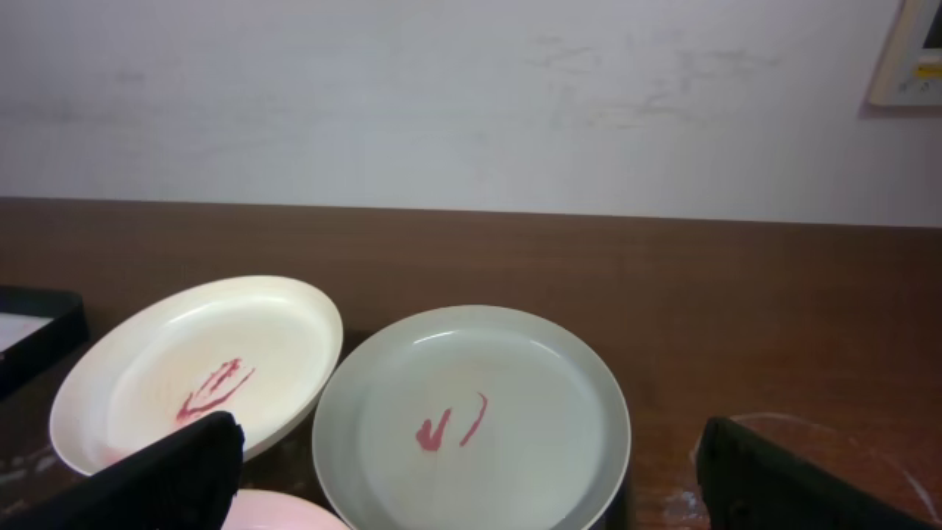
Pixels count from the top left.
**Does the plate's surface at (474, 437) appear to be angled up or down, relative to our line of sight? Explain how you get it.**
Normal (right, down, forward): [-0.05, -0.81, -0.58]
Result: Up.

